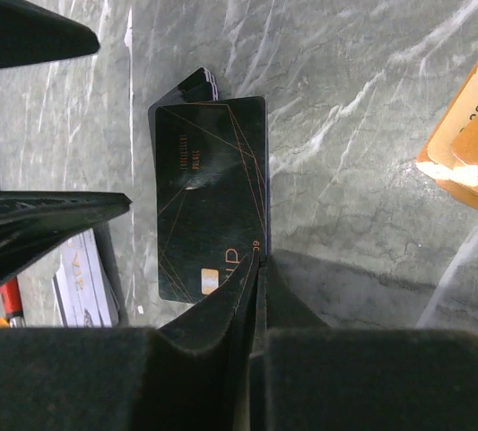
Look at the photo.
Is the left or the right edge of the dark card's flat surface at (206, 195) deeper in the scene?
Left.
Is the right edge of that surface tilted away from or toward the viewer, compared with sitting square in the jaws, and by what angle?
32° toward.
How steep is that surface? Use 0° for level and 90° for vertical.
13°.
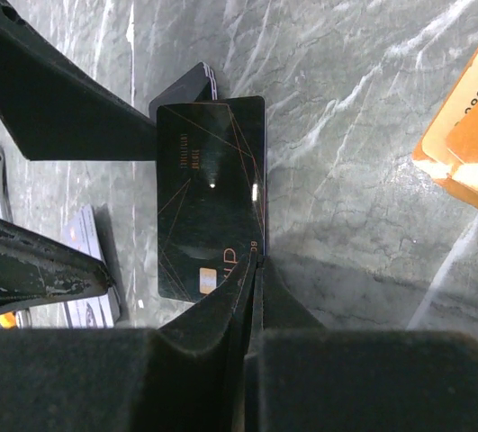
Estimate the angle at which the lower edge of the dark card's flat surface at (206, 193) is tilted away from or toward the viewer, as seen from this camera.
4° away.
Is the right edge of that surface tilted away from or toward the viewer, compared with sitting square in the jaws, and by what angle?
26° toward.
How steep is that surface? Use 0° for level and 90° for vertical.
20°.
